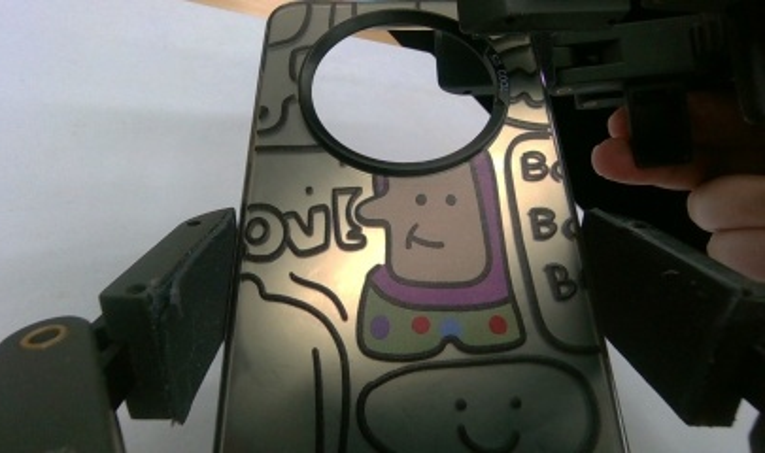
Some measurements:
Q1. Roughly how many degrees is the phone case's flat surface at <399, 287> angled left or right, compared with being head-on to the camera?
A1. Right by 3°.

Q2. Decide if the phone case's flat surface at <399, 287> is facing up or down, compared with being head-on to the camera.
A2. Up.

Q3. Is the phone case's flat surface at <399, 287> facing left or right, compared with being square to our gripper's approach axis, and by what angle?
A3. Left by 2°.

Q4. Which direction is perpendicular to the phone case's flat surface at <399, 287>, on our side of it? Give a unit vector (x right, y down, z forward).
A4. [0.02, -0.40, -0.92]

